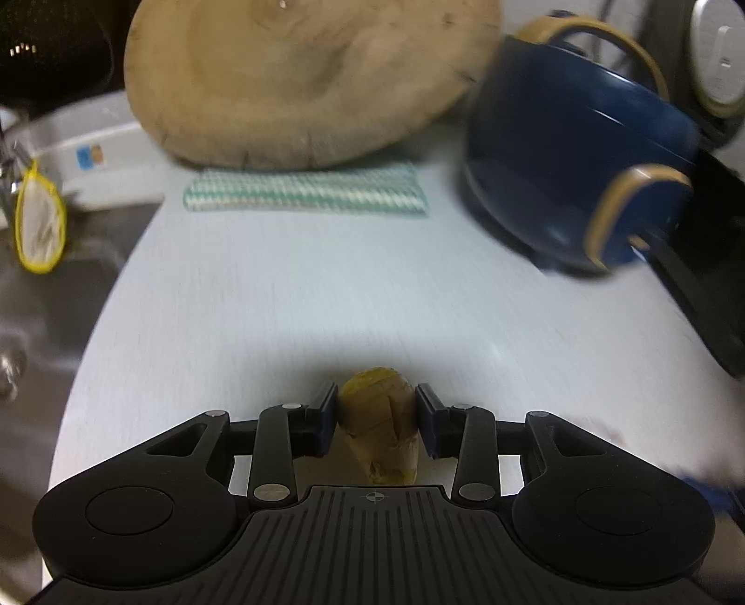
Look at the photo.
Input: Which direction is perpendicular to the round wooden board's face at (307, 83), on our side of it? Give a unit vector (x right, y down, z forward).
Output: (0.00, 0.51, -0.86)
